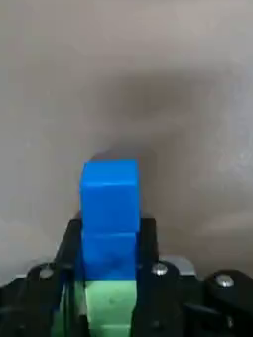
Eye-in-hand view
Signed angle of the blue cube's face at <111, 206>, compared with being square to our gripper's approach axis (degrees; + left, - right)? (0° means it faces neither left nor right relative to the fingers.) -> -3
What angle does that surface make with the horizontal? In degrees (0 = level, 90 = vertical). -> 5°.
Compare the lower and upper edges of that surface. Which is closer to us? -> Upper.
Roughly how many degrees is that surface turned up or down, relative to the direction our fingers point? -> 5° down.
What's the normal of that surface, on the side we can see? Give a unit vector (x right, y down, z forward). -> x=0.03, y=0.37, z=-0.93
